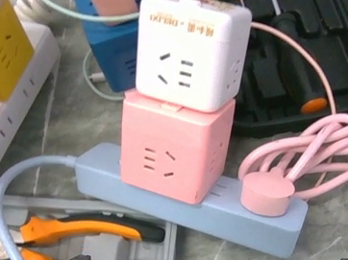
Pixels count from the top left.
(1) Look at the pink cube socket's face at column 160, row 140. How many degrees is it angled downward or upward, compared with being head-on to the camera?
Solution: downward by 23 degrees
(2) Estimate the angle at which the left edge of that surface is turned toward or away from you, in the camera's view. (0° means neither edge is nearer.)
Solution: away from me by 28 degrees
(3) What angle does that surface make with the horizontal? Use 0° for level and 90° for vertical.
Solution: 51 degrees
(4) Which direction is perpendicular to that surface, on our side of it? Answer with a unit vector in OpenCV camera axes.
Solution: x=-0.41, y=0.33, z=-0.85
